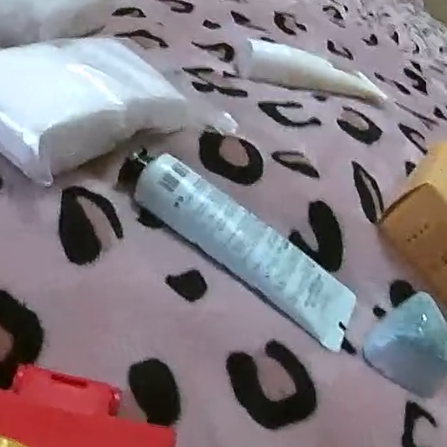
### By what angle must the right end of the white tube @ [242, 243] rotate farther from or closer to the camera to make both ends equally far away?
Turn it closer to the camera by 3 degrees

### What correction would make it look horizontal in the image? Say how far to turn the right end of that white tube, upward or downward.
Turn it upward by 38 degrees

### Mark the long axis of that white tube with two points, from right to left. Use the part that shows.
[351, 334] and [127, 158]

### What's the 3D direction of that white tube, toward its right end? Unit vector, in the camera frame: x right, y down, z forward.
x=0.80, y=0.60, z=0.01

